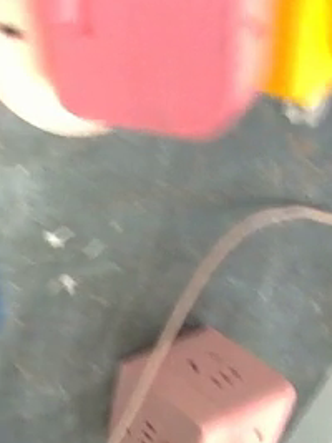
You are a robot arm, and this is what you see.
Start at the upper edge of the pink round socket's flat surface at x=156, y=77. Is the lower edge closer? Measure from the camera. No
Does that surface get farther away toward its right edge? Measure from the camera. No
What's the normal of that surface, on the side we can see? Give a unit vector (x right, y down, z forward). [-0.49, 0.55, -0.68]
